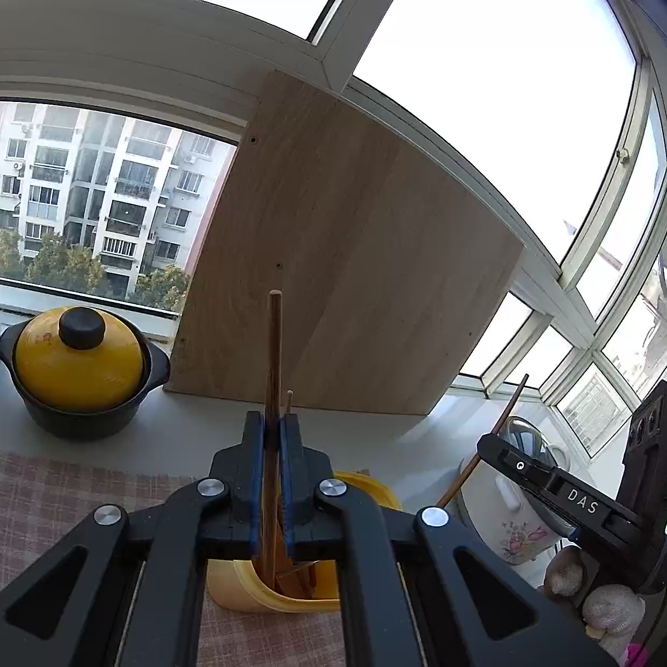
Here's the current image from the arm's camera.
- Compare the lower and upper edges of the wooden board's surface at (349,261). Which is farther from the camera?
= the lower edge
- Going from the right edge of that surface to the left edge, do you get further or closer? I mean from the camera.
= closer
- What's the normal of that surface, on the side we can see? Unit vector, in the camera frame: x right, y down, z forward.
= x=0.41, y=0.53, z=-0.74
